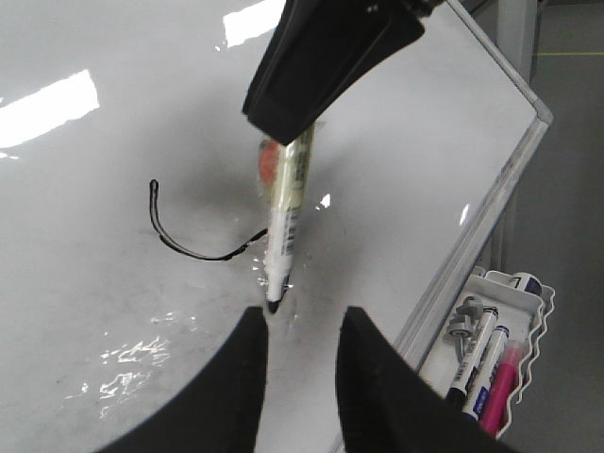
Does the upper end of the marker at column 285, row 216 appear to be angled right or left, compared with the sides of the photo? right
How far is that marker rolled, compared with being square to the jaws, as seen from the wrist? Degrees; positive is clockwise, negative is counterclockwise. 7
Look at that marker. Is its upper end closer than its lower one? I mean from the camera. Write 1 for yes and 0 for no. 1
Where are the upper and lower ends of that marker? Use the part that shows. column 299, row 122 and column 270, row 312
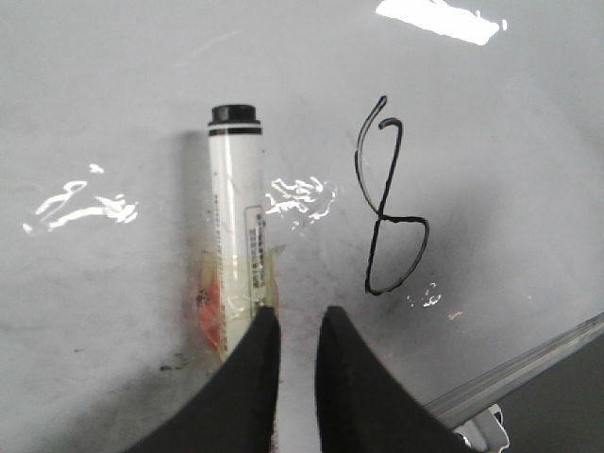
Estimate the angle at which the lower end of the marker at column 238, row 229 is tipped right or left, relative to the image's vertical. right by 1°
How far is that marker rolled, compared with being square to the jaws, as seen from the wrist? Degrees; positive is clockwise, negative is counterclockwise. -3
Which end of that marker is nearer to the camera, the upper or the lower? the upper end
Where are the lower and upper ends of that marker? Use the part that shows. column 240, row 357 and column 234, row 104
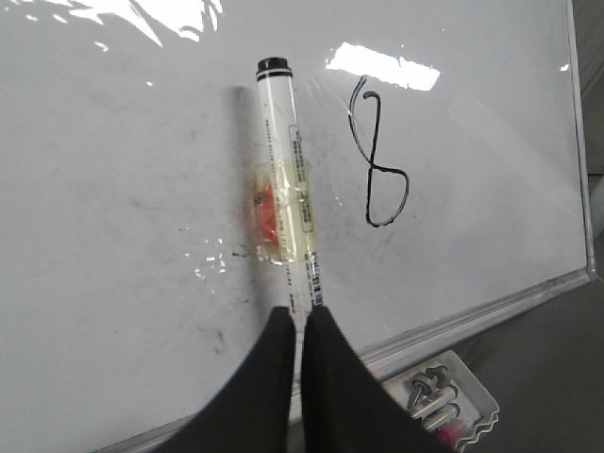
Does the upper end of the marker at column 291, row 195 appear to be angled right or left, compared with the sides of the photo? left
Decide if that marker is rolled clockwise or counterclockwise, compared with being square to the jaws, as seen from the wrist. counterclockwise
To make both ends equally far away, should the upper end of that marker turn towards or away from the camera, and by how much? turn it away from the camera by 2°
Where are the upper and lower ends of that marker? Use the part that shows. column 271, row 57 and column 310, row 329
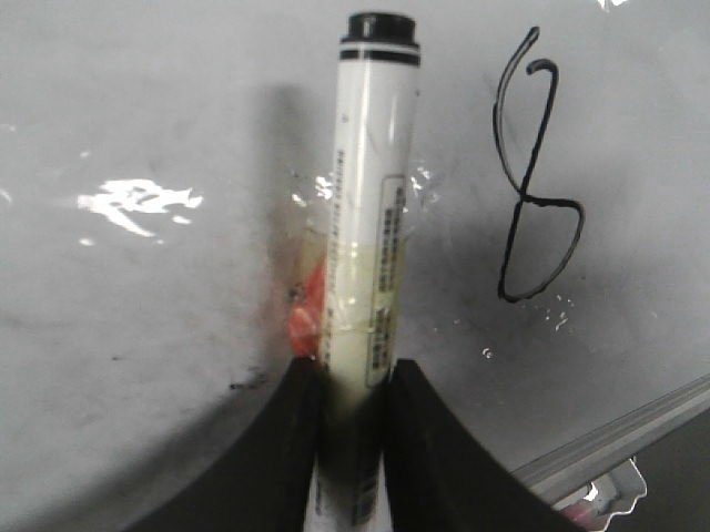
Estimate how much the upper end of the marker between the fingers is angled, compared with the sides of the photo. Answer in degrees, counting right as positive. 4
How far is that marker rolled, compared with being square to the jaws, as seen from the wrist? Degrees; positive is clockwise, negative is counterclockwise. 1
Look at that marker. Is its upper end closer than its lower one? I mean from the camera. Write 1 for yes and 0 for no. 1
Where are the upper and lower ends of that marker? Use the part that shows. column 381, row 13 and column 345, row 530
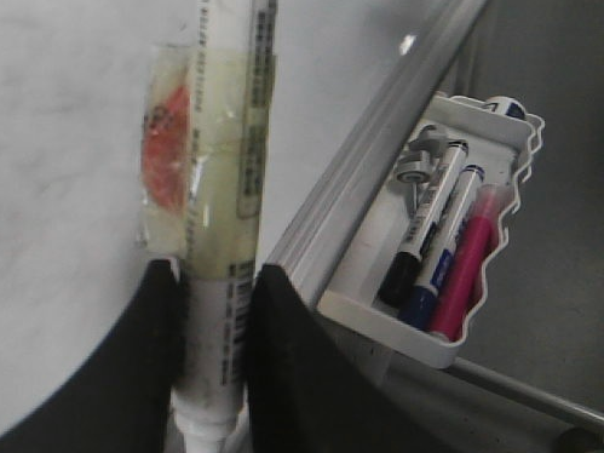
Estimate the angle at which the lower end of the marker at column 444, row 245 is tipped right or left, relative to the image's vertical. left by 21°
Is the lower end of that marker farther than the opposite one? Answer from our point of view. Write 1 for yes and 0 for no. 0
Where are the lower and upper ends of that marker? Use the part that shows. column 413, row 326 and column 475, row 165
